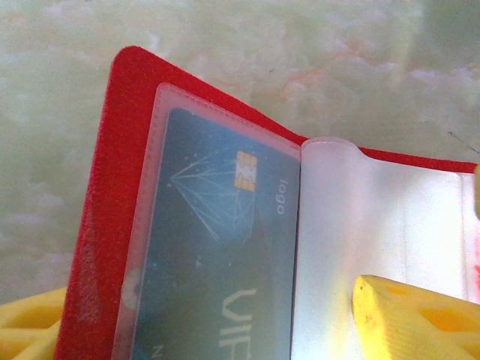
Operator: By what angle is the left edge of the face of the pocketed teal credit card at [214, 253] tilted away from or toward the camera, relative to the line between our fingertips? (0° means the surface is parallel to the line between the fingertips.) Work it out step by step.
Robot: Normal (right, down, forward): x=0.66, y=-0.08, z=-0.74
Line between the fingertips: x=1.00, y=0.01, z=-0.02
Result: 42° toward the camera
